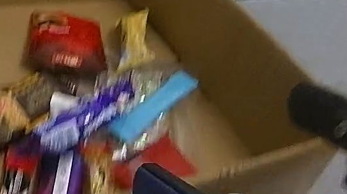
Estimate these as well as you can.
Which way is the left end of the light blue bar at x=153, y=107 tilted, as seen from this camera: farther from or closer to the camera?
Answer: Closer to the camera.
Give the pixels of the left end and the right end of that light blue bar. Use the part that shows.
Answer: x=114, y=140 and x=191, y=74
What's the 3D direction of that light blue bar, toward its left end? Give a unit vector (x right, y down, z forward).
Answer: [-0.52, 0.45, -0.73]
